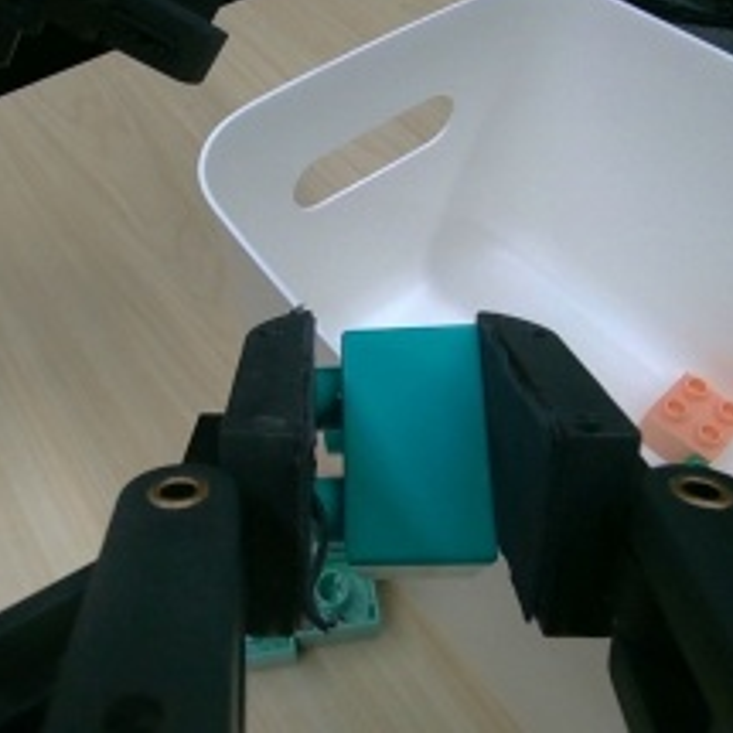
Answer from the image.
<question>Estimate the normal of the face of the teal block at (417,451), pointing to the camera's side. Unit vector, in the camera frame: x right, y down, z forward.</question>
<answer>[0.03, -0.34, -0.94]</answer>
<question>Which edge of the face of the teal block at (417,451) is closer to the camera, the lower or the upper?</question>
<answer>the lower edge</answer>
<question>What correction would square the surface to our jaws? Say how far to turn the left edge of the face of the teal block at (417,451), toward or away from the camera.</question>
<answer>turn it toward the camera by 1 degree</answer>
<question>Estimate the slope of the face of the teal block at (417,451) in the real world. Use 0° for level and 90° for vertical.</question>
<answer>13 degrees</answer>
